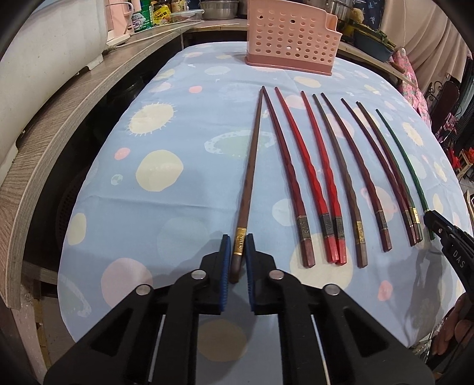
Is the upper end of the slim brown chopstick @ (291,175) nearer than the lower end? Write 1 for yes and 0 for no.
0
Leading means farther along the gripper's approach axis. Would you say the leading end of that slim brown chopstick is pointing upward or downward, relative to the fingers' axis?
Up.
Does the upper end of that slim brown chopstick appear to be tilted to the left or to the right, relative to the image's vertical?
Left.
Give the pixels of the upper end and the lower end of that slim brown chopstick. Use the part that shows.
(262,87) and (310,267)
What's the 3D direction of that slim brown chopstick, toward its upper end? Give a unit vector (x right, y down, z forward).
[-0.06, -0.87, 0.49]
